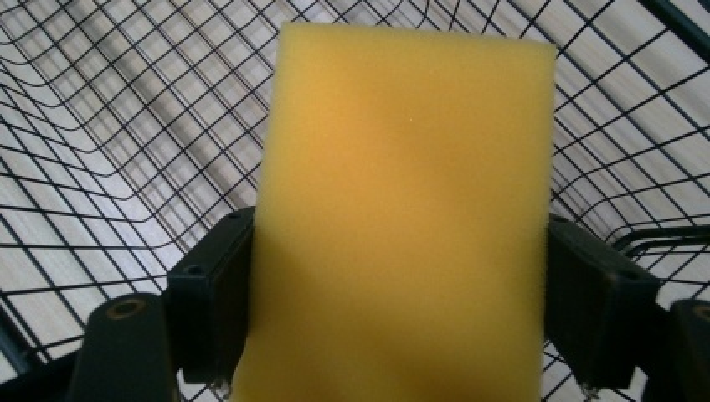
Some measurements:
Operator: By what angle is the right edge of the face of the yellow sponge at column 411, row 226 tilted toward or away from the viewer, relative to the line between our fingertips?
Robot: toward by 1 degree
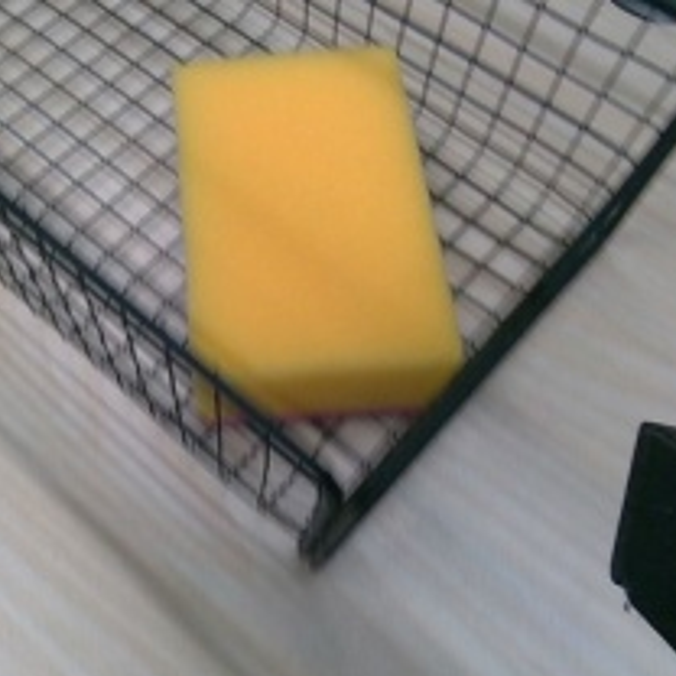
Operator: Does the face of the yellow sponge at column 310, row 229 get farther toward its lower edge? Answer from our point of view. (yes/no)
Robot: no
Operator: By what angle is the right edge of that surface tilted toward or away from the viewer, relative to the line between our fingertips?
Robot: toward by 3 degrees
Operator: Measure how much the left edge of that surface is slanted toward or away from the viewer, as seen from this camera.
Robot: toward by 5 degrees
